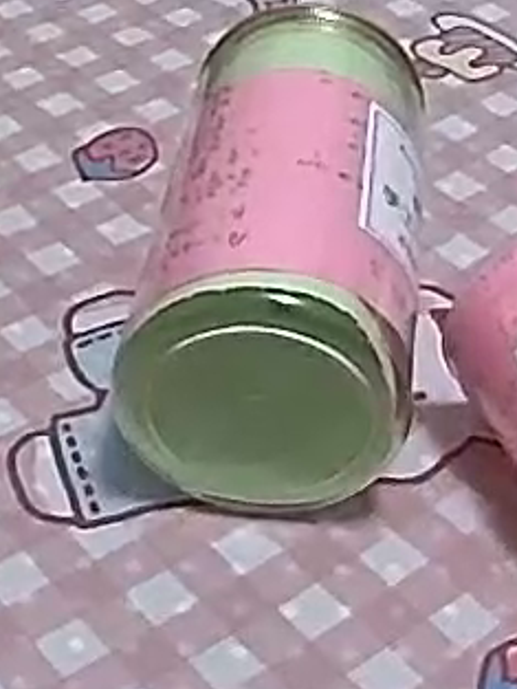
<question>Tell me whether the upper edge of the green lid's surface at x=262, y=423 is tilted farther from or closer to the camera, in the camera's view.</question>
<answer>closer</answer>
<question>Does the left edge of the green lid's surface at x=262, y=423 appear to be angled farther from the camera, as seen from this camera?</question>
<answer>yes</answer>
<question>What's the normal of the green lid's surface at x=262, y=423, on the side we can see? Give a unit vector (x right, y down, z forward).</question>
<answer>[-0.11, 0.63, -0.77]</answer>
